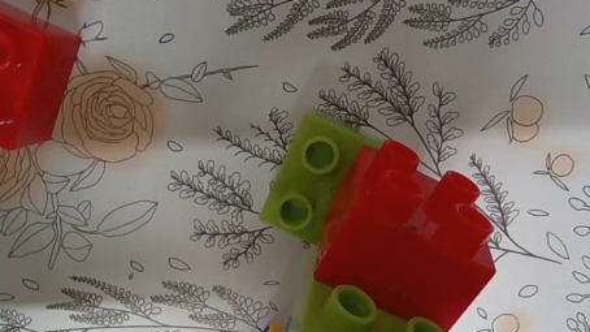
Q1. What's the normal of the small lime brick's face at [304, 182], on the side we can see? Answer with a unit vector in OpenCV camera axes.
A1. x=-0.13, y=0.08, z=-0.99

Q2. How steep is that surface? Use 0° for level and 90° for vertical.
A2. 8°

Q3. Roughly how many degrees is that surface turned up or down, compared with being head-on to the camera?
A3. 6° down

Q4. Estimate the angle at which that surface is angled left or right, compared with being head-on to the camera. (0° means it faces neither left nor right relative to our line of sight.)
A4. 6° left

